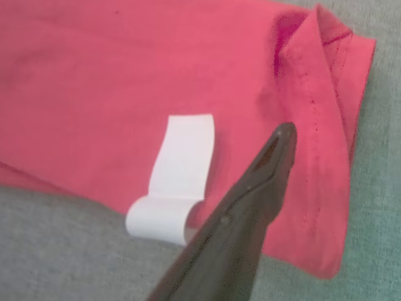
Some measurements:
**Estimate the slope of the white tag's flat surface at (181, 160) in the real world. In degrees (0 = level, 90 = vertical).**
14 degrees.

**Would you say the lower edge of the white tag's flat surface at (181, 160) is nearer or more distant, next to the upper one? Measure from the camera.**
Nearer.

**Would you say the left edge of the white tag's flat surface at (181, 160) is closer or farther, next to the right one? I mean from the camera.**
Farther.

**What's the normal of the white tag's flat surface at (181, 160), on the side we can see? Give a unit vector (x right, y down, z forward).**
[-0.48, -0.35, -0.80]

